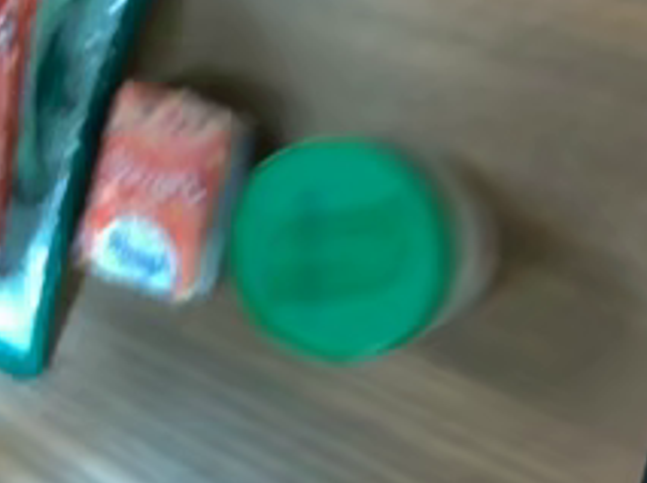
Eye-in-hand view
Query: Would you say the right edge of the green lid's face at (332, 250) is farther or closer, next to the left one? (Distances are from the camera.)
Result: Closer
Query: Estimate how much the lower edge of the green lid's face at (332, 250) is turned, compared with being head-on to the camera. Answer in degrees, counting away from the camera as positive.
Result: 5
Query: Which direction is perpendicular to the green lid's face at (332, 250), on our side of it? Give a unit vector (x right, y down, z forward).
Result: (-0.33, 0.07, -0.94)
